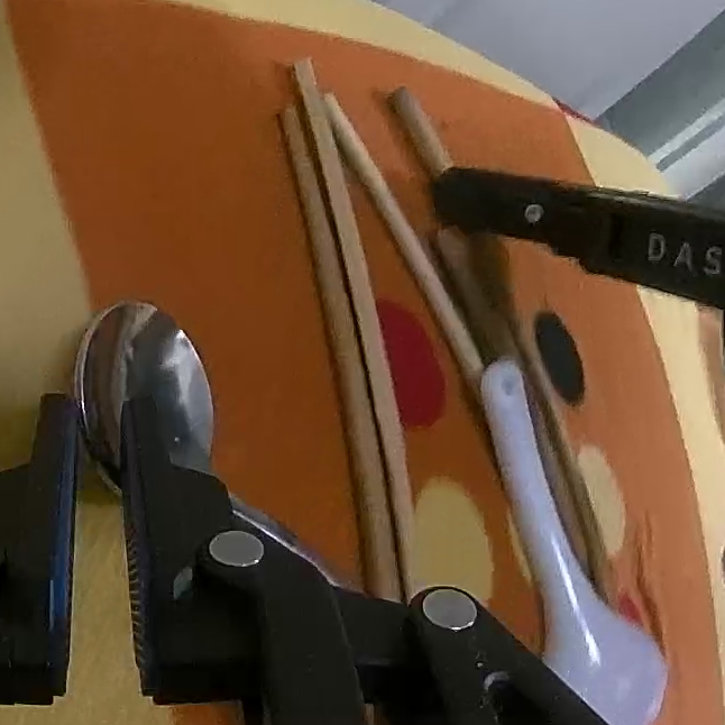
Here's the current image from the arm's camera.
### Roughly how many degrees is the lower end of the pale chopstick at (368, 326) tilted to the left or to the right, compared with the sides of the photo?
right by 12°

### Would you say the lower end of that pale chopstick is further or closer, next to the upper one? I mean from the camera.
closer

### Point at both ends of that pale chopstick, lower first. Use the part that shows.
(412, 596) and (297, 61)

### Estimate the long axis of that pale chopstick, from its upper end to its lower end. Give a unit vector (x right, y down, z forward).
(0.20, 0.95, -0.25)

